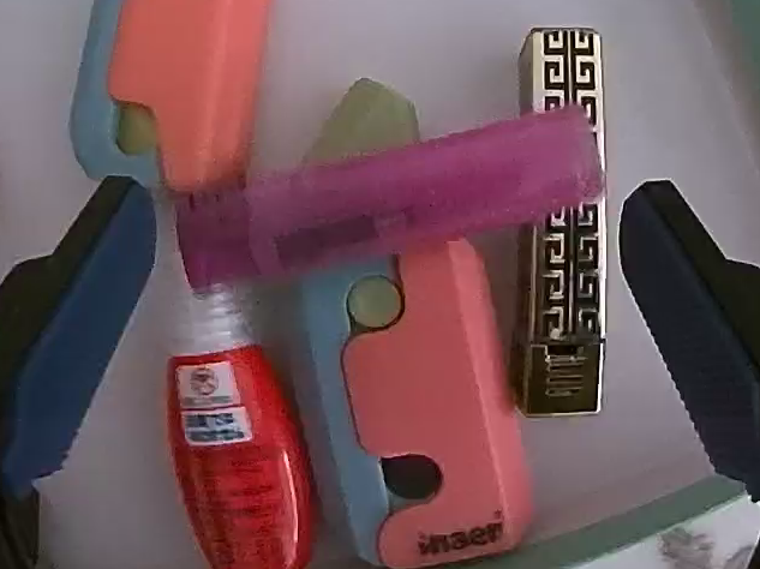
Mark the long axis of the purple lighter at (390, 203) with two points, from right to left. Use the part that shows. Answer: (597, 149) and (180, 245)
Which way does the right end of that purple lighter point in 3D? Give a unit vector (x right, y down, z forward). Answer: x=0.96, y=-0.21, z=-0.17
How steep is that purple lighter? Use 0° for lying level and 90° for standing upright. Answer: 8 degrees
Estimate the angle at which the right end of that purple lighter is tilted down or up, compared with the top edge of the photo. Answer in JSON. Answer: {"direction": "up", "degrees": 13}
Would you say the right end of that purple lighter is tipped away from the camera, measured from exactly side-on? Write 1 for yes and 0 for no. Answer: 0
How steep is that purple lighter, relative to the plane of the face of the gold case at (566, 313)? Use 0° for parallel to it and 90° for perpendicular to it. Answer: 13 degrees
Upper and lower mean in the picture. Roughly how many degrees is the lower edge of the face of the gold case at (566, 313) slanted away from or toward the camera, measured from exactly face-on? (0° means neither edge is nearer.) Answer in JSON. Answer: {"direction": "away", "degrees": 6}
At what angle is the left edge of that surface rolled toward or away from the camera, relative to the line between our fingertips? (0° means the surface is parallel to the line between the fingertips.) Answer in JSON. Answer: {"direction": "toward", "degrees": 3}
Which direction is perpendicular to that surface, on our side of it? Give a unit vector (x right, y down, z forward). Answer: x=0.06, y=0.06, z=-1.00
